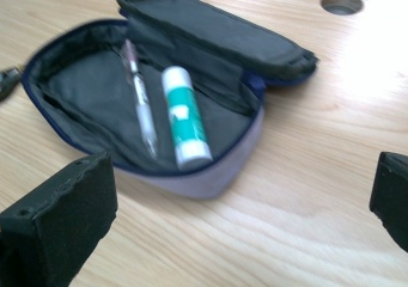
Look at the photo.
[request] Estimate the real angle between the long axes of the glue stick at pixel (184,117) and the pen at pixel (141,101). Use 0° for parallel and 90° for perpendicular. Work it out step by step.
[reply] Ends: upper (172,66); lower (197,167)
Axis, lower to upper (right, down, forward): x=-0.22, y=-0.81, z=0.55
Other ends: upper (125,40); lower (155,157)
Other axis, lower to upper: x=-0.30, y=-0.81, z=0.51
Result: 5°
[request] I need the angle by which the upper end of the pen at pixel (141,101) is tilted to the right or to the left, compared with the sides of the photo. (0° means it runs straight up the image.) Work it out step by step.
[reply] Ends: upper (125,40); lower (155,157)
Result: left by 14°
